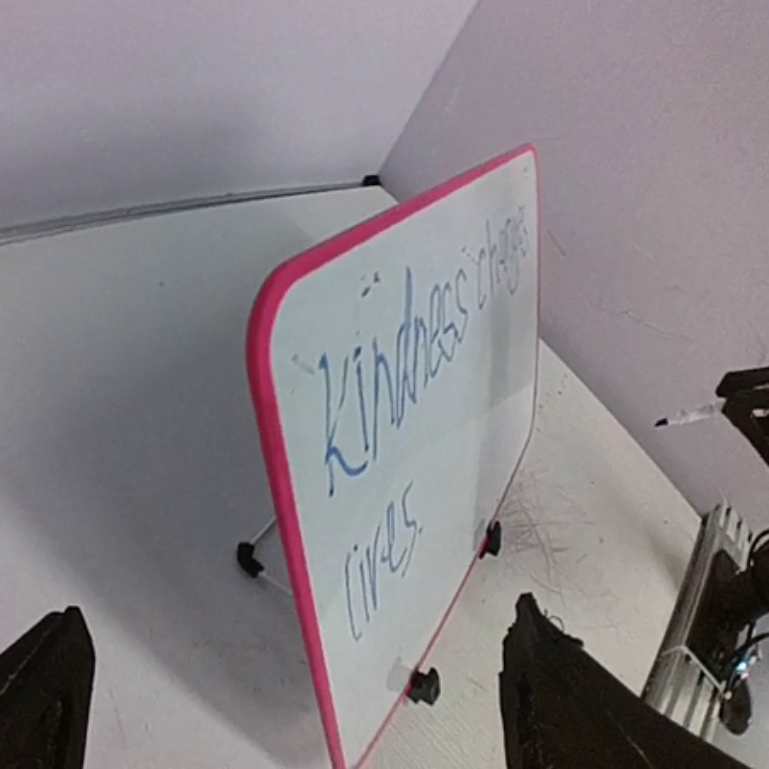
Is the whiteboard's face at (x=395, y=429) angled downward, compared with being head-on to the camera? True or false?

true

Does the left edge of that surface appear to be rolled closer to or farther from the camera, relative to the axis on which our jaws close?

closer

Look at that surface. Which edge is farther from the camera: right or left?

right

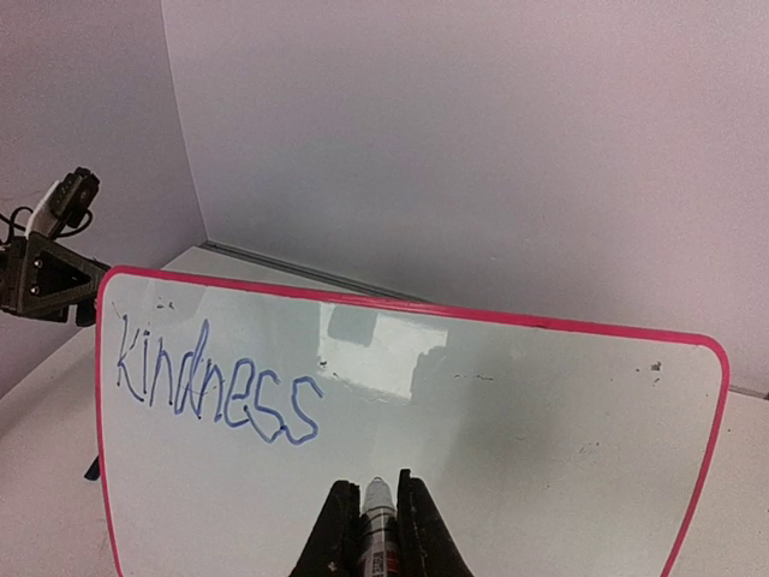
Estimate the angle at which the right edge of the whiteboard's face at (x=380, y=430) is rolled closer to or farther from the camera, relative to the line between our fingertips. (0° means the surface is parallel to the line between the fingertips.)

closer by 11 degrees

